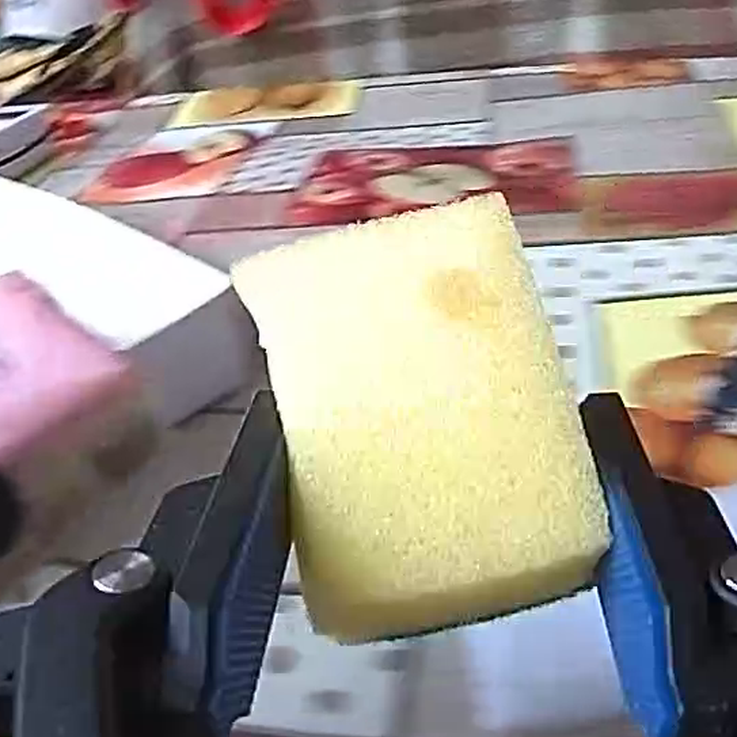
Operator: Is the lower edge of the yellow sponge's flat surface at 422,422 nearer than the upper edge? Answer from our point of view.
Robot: Yes
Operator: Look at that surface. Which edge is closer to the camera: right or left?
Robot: Right
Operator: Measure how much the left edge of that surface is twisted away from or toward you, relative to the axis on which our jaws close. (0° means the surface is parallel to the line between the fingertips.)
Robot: 11 degrees away
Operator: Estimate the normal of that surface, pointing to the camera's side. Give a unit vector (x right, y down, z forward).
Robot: [-0.25, -0.43, -0.87]
